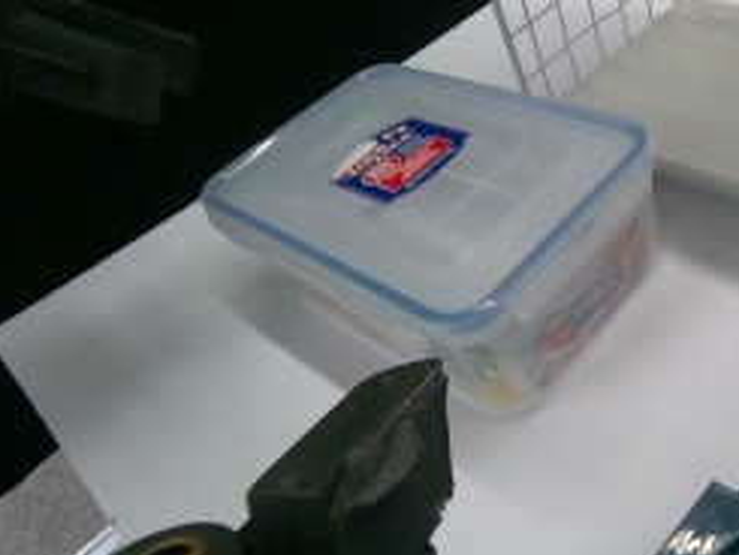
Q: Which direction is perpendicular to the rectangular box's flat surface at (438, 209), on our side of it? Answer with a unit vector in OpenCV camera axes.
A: (-0.45, -0.66, -0.60)
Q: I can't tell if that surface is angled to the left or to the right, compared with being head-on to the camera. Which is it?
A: to the left
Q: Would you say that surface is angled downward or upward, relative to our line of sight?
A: upward
